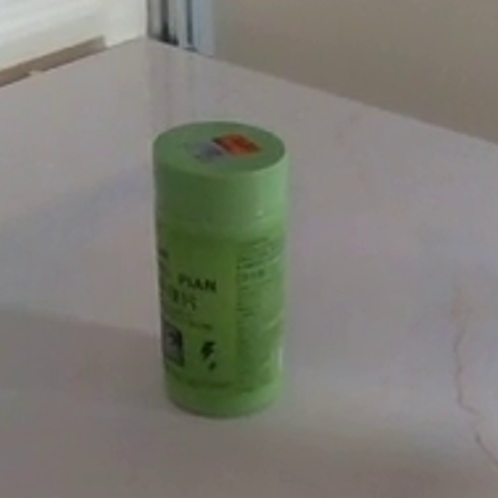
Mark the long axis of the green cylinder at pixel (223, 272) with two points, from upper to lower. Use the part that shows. (212, 123) and (234, 415)
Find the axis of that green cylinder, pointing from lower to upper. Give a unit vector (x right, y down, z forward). (-0.04, -0.89, -0.46)
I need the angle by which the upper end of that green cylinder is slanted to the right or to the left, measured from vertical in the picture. left by 4 deg
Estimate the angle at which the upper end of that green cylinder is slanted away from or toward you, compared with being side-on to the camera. toward by 29 deg
